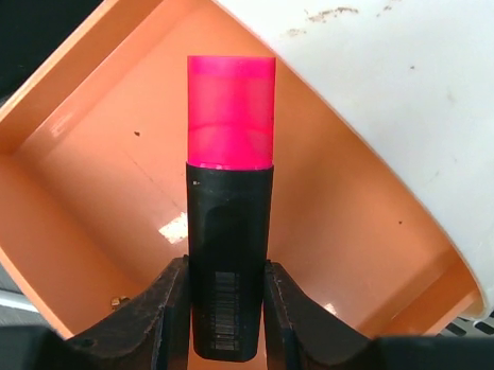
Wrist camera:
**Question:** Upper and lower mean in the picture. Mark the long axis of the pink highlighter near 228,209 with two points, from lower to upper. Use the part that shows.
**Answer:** 219,360 and 237,56

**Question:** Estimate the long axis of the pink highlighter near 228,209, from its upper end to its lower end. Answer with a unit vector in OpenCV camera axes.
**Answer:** [-0.07, 0.95, 0.30]

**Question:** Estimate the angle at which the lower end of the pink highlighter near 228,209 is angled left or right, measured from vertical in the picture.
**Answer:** 3 deg left

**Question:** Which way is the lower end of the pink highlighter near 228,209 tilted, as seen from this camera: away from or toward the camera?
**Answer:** Away from the camera

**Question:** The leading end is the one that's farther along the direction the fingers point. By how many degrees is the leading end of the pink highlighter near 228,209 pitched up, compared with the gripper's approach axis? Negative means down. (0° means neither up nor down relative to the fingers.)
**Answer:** 62

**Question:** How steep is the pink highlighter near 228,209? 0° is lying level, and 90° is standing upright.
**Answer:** 16 deg

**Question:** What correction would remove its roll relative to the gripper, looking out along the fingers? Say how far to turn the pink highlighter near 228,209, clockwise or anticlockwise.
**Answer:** Turn it 4 deg anticlockwise

